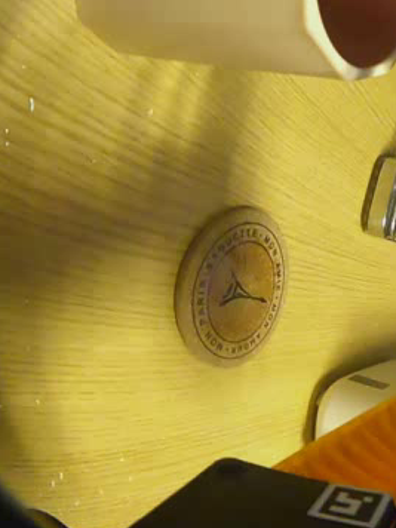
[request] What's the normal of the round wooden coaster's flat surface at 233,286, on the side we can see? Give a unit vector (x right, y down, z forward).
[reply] (0.70, 0.15, -0.69)
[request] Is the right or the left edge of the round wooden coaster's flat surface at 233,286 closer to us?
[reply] the left edge
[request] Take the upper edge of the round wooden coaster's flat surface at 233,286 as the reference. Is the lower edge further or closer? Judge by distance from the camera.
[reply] further
